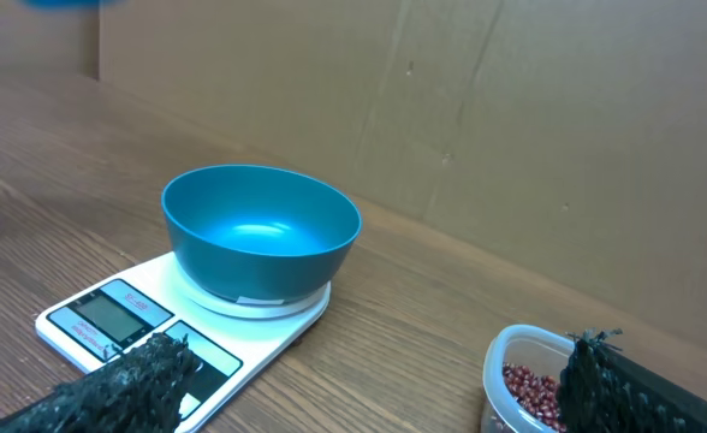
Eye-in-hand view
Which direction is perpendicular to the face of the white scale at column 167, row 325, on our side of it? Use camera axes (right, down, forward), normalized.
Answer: x=0.19, y=-0.84, z=-0.51
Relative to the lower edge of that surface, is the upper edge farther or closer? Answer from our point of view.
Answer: farther
